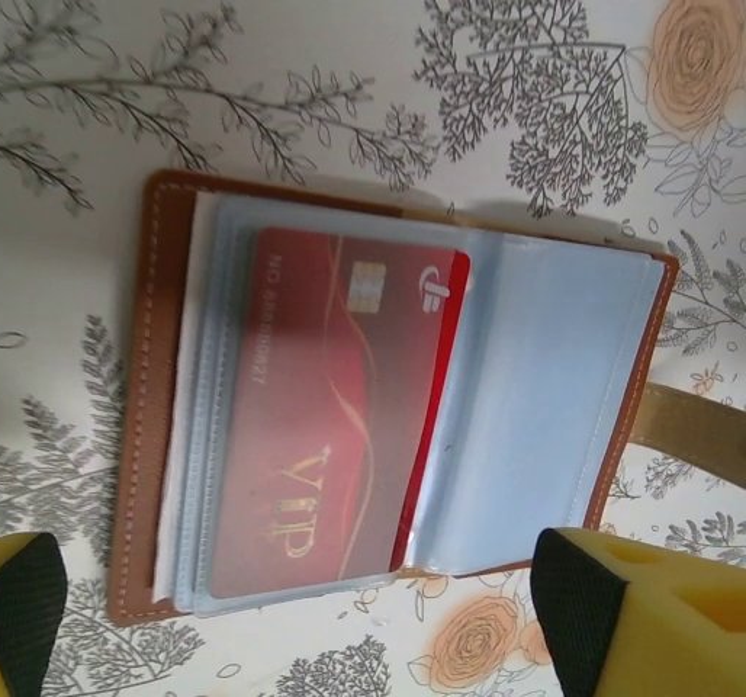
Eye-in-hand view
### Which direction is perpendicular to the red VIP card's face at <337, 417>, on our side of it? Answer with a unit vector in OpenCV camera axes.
[0.50, 0.28, -0.82]

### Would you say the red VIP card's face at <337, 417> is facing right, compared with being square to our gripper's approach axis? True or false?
True

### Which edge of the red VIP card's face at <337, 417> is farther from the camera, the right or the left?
The right edge

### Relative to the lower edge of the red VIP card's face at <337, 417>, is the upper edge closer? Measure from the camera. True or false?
True

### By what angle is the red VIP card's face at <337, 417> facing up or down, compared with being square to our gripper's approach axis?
Up by 8 degrees

